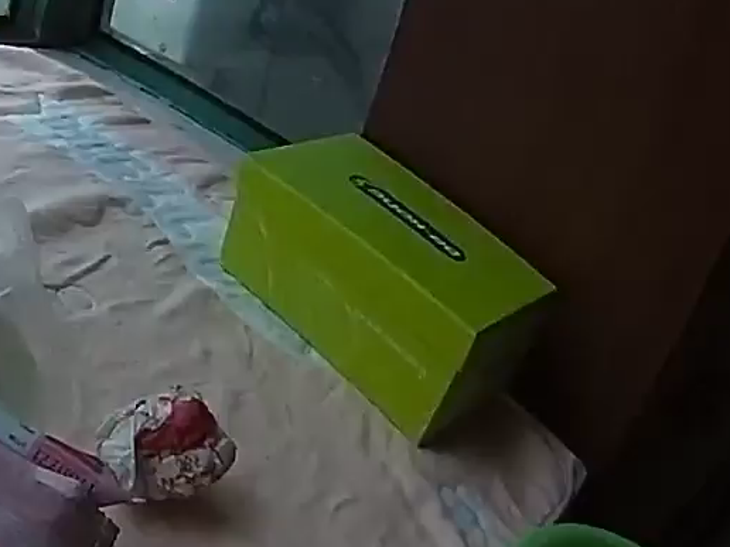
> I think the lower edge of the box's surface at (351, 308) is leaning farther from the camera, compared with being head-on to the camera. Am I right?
Yes
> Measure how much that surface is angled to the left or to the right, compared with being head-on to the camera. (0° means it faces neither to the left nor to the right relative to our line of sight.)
Left by 37°
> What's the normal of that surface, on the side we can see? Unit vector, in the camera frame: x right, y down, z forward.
x=-0.57, y=0.19, z=-0.80
